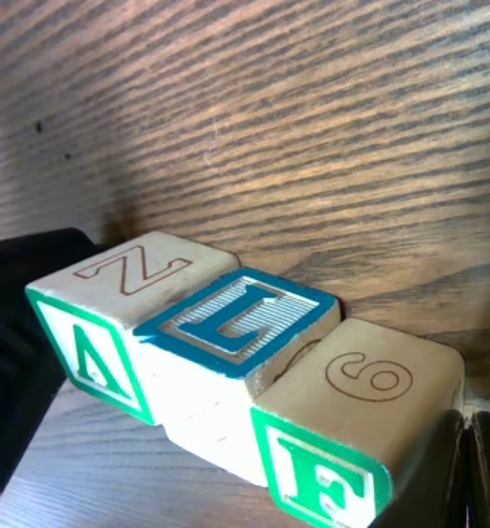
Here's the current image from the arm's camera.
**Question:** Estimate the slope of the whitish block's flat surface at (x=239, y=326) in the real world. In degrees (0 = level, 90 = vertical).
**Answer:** 89 degrees.

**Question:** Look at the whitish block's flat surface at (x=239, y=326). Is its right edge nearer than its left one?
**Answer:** Yes.

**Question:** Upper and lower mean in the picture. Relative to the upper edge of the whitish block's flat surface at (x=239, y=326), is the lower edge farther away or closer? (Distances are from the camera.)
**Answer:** Closer.

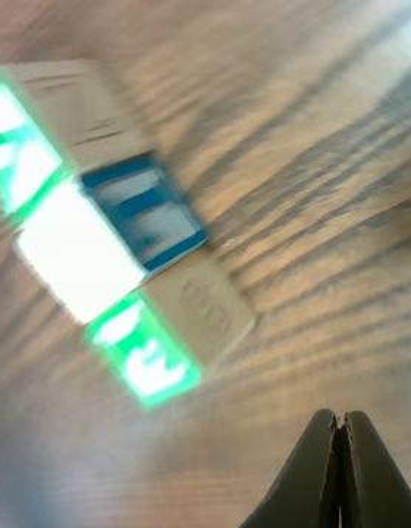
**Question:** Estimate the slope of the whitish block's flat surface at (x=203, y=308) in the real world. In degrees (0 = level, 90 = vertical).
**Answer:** 89 degrees.

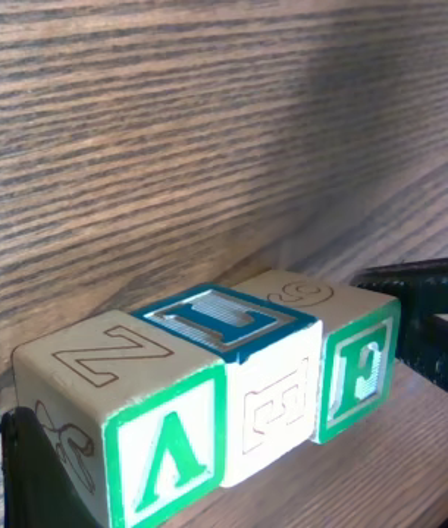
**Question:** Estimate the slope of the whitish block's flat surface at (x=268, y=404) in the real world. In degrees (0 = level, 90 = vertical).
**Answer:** 2 degrees.

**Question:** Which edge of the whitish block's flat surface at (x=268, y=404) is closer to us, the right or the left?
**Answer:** The left edge.

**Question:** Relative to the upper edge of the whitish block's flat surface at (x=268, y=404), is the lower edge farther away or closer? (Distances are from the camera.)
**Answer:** Farther away.

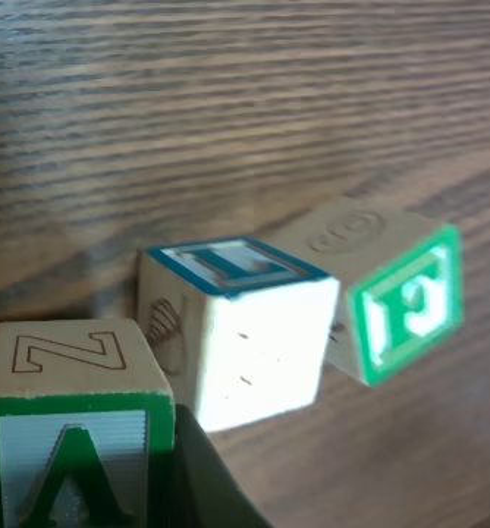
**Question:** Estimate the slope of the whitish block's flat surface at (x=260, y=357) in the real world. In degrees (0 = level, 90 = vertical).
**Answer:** 2 degrees.

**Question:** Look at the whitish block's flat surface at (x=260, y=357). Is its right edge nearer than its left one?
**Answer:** No.

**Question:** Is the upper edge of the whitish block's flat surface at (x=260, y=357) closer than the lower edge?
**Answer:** Yes.

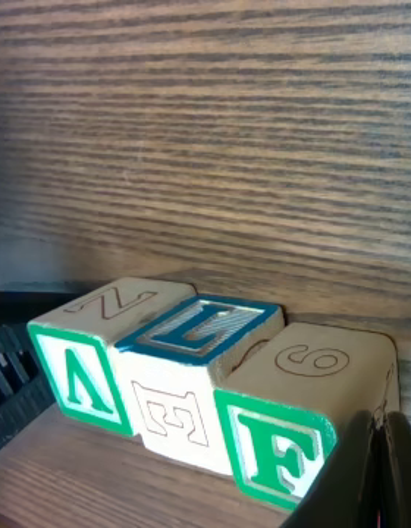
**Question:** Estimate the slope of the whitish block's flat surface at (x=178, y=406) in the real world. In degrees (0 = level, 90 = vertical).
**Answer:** 2 degrees.

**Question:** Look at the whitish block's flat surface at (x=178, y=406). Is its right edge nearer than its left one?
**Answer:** Yes.

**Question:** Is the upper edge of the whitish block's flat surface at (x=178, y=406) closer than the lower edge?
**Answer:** Yes.

